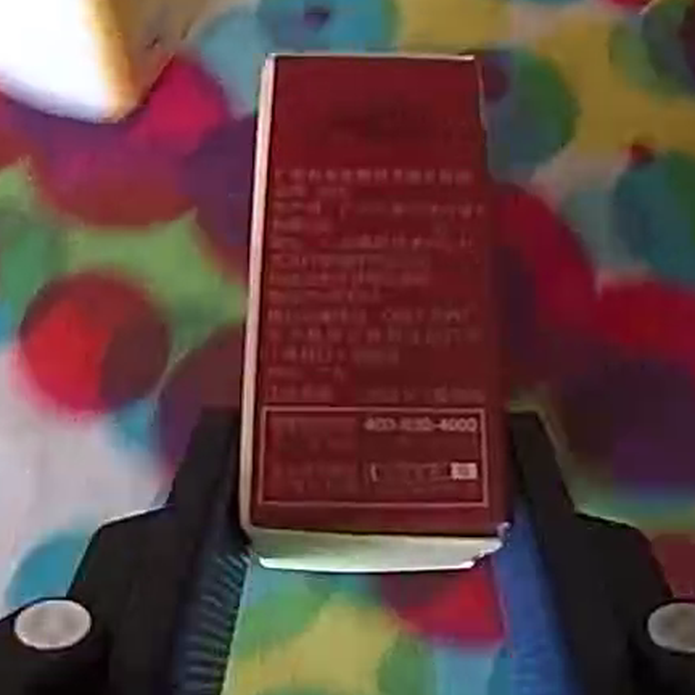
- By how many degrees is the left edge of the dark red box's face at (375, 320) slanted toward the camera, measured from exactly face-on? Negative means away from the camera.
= 2
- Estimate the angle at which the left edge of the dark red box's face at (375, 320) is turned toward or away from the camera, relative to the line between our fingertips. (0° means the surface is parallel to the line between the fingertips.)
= Toward by 1°.
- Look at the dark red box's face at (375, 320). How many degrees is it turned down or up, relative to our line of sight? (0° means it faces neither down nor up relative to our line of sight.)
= Up by 21°.
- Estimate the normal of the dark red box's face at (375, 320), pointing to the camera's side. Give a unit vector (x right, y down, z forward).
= x=0.01, y=-0.34, z=-0.94
